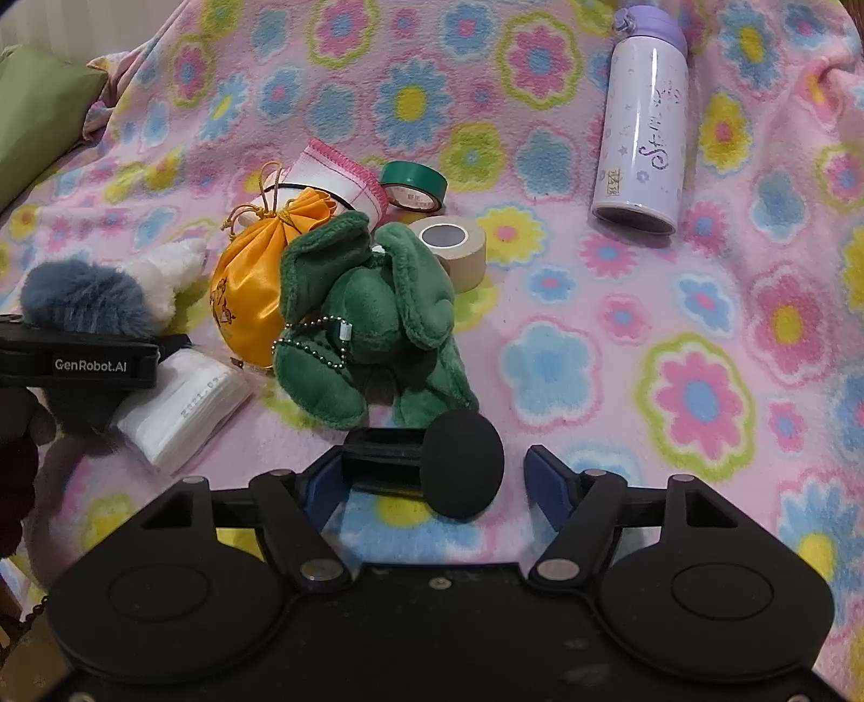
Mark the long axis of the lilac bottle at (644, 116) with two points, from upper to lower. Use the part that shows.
(645, 5) and (632, 229)
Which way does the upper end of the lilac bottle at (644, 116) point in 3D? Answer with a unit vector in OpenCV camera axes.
(0.19, -0.97, -0.15)
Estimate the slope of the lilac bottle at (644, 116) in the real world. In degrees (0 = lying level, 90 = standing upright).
48 degrees
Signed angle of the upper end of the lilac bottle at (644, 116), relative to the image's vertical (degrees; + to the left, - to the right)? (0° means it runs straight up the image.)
-3
